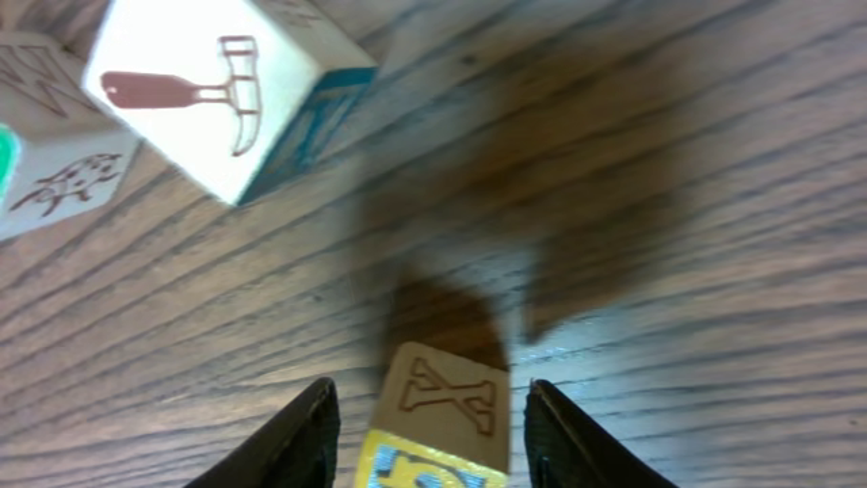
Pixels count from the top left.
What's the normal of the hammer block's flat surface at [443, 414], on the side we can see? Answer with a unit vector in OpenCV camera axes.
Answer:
x=0.24, y=-0.90, z=-0.37
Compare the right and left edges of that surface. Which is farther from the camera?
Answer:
Right.
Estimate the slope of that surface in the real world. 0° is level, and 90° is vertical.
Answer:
87°.
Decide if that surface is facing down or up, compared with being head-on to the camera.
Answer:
Up.
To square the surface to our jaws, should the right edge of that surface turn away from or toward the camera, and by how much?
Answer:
Turn it 14° toward the camera.
